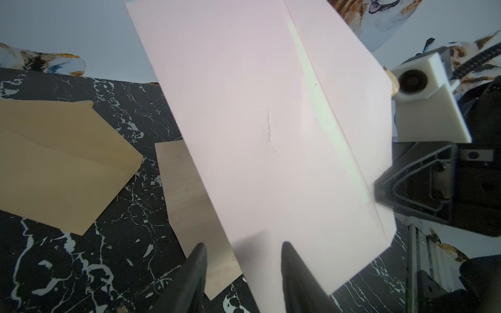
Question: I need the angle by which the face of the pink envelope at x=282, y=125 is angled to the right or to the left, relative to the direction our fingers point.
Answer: to the right by 22°

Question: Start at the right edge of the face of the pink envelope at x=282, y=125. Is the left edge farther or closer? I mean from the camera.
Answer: closer

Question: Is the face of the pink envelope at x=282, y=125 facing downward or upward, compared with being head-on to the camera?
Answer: upward

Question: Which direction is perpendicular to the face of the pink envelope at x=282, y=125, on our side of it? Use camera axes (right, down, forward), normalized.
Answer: [0.34, -0.09, -0.94]

